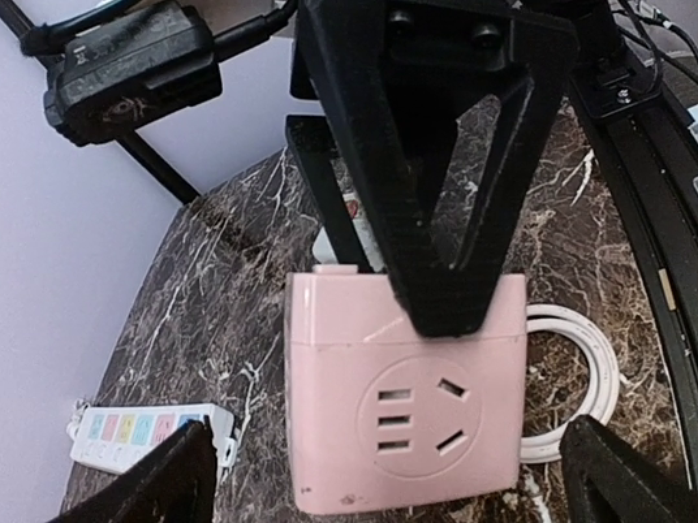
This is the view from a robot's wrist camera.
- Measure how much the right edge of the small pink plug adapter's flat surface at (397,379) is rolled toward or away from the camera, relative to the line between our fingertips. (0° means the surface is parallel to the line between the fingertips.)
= 16 deg away from the camera
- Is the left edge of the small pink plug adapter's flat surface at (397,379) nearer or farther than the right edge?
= nearer
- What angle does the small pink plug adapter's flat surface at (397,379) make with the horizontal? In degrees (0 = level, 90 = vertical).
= 61 deg
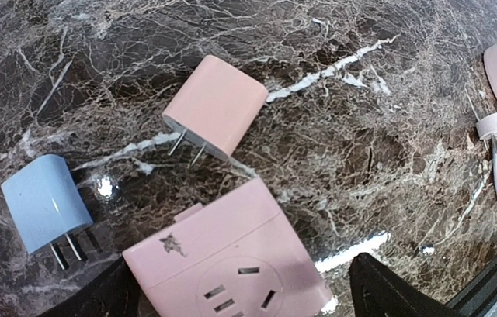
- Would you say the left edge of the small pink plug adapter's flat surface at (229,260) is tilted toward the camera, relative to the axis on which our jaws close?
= yes
